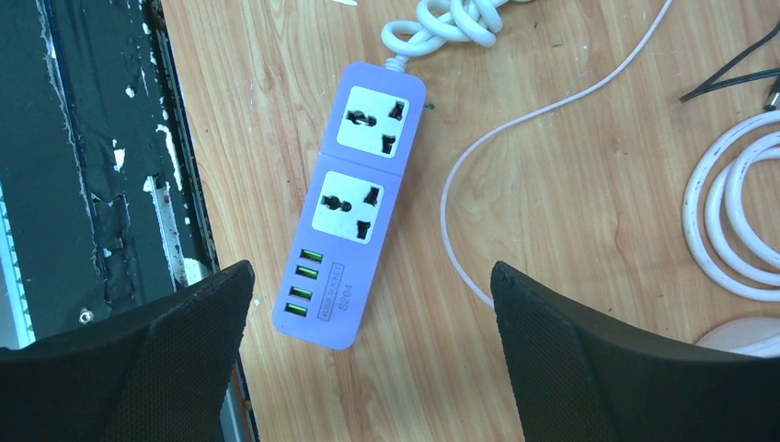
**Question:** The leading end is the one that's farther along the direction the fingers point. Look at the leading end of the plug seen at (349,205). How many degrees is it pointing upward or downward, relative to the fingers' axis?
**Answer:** upward by 41°

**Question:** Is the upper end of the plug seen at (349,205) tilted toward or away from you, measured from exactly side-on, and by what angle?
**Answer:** 0°

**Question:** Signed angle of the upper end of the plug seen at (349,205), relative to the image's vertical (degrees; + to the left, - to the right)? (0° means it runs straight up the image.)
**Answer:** -16

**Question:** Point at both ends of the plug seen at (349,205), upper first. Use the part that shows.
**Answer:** (389,68) and (309,342)

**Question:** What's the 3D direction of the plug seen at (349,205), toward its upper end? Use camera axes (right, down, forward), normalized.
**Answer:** x=0.28, y=-0.96, z=-0.01

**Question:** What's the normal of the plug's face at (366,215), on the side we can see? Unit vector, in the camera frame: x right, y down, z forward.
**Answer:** x=-0.02, y=0.00, z=-1.00

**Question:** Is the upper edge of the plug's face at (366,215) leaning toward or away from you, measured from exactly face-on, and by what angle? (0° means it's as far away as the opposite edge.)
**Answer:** away from me by 1°

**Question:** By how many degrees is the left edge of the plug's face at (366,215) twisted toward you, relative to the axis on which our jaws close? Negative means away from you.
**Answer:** -1

